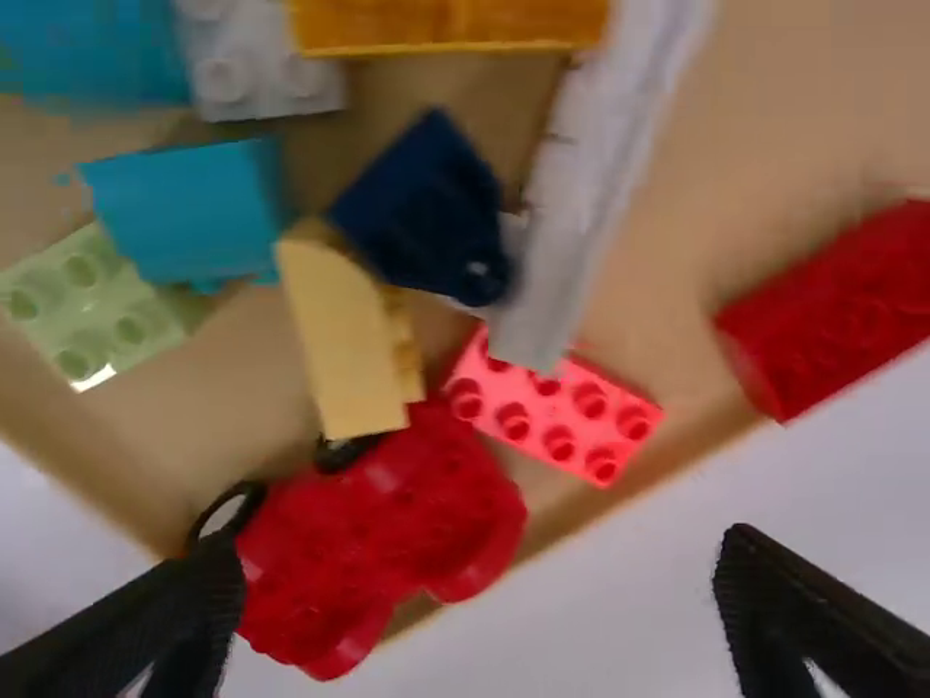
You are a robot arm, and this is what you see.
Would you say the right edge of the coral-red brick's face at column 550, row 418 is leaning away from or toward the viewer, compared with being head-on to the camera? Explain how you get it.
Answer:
Normal (right, down, forward): (0.15, 0.33, -0.93)
Result: Away.
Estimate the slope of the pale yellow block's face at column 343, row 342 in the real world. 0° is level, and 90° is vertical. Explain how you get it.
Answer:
Normal (right, down, forward): (0.06, 0.40, -0.91)
Up: (0.10, 0.39, -0.92)
Result: 3 deg.
